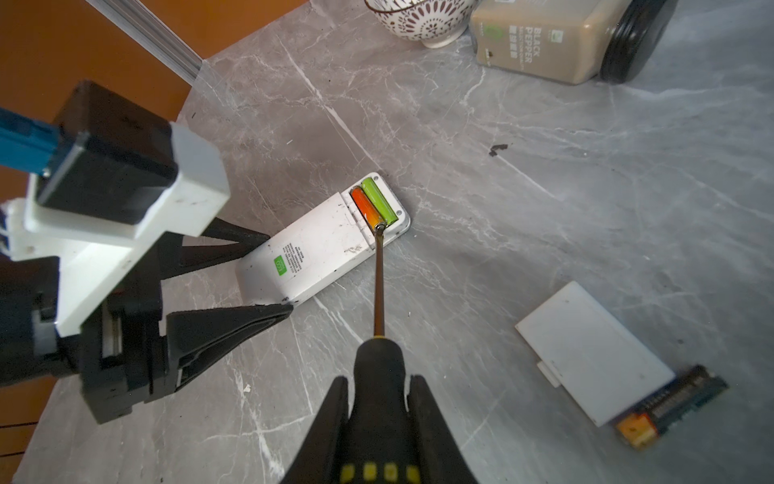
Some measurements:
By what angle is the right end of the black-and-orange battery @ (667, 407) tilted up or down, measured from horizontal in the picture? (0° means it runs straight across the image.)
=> up by 39 degrees
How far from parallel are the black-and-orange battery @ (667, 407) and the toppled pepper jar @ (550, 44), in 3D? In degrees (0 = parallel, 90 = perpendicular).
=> 78 degrees
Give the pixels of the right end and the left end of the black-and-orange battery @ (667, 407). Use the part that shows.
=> (711, 371) and (626, 440)
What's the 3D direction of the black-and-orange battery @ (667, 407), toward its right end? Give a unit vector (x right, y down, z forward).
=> (0.73, -0.68, -0.08)
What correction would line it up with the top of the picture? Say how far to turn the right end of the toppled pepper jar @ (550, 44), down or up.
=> turn it up by 4 degrees
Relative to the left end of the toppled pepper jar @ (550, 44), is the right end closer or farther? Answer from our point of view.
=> closer
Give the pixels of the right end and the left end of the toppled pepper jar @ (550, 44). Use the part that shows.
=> (653, 51) and (467, 38)
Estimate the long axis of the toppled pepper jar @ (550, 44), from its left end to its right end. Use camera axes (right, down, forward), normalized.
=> (0.67, 0.48, -0.57)
